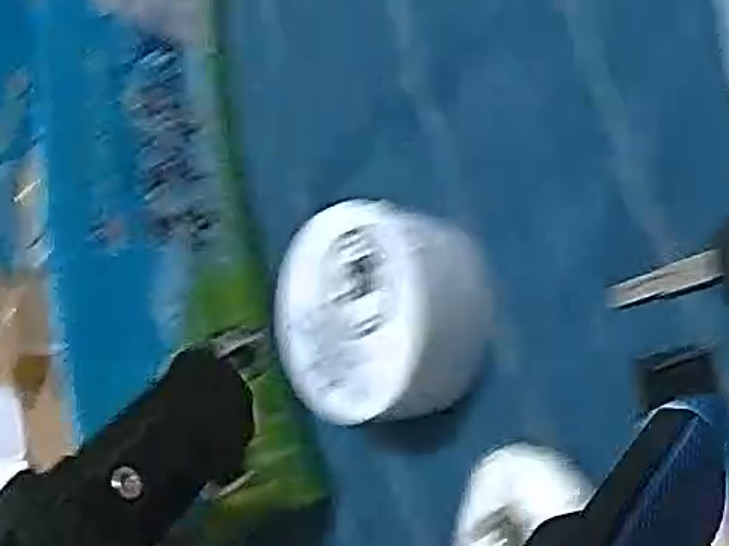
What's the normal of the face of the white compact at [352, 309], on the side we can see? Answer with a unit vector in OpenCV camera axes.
x=-0.69, y=-0.04, z=-0.73
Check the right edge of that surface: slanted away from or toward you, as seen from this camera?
Toward.
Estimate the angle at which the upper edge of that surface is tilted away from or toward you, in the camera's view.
0°.
